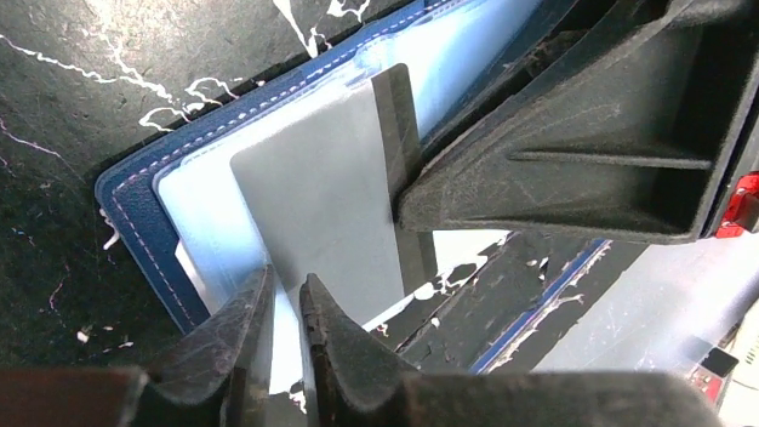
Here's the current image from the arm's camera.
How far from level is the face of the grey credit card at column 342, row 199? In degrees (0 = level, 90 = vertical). 4°.
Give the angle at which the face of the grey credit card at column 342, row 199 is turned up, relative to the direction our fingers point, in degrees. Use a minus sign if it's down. 22
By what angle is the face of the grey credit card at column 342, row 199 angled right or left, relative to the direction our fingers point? Right by 31°.
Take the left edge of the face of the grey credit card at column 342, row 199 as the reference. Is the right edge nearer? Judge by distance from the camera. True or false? False.
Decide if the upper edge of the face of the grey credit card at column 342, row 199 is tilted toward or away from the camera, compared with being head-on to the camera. Toward.
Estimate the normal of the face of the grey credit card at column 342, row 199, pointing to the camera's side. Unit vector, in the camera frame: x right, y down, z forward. [0.61, 0.40, -0.68]
